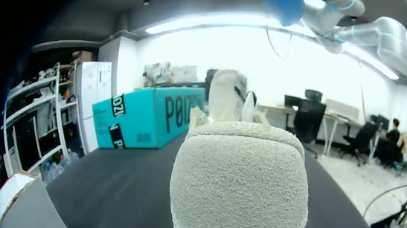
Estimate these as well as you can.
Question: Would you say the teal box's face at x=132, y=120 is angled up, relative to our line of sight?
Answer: no

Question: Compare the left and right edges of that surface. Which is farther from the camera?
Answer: left

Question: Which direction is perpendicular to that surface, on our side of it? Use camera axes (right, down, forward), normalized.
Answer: x=-0.28, y=0.15, z=-0.95

